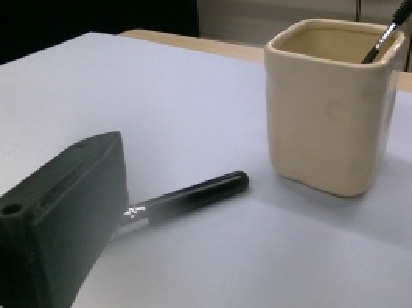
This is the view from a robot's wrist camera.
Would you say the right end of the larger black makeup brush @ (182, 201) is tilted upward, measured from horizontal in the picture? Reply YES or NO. YES
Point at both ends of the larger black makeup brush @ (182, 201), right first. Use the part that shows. (248, 178) and (109, 226)
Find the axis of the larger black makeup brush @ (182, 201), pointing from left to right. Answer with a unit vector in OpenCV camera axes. (0.94, -0.28, 0.18)
